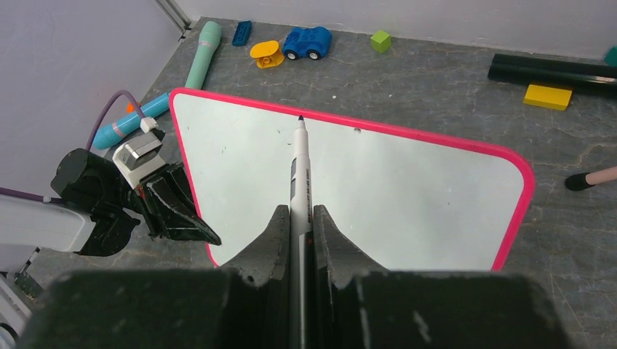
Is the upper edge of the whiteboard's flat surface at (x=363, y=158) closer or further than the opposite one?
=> Closer
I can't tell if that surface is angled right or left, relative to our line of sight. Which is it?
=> Left
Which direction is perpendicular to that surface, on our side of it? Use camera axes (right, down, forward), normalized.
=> (-0.50, 0.47, -0.73)
